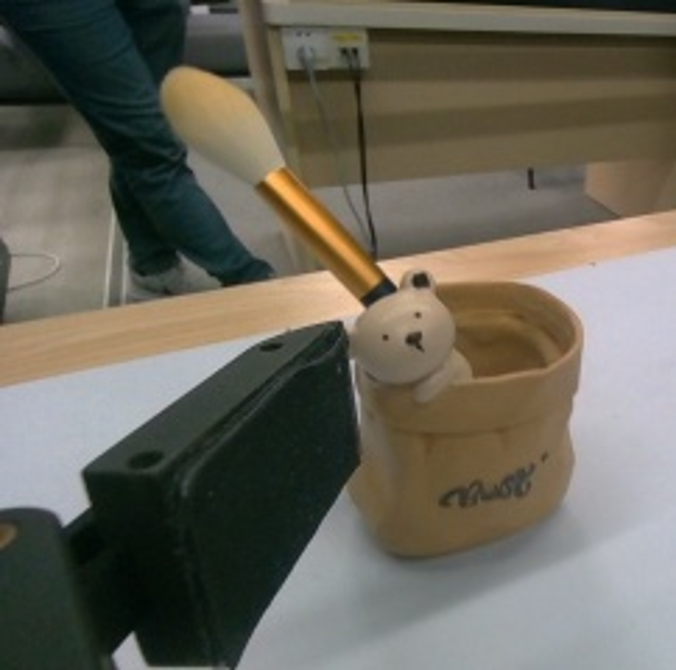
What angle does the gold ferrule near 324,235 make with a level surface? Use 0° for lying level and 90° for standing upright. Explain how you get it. Ends: upper 270,176; lower 375,290
Axis, lower to upper (right, down, forward): x=-0.67, y=-0.74, z=-0.07
Up: x=-0.13, y=-0.84, z=-0.52
Result: 48 degrees
